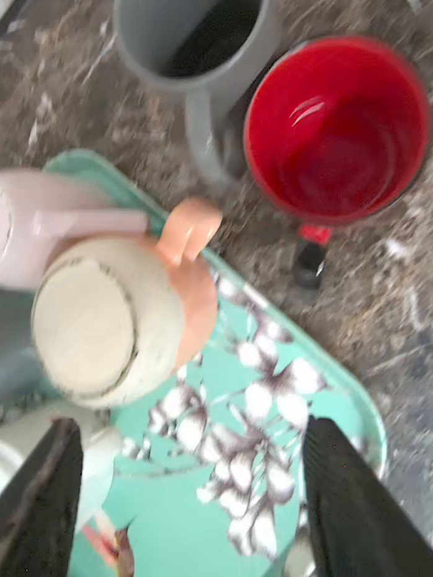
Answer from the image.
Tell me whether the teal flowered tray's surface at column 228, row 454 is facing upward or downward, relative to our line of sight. Down
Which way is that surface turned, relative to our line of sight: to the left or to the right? Left
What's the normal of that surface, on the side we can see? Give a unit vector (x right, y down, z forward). [-0.29, 0.08, -0.95]
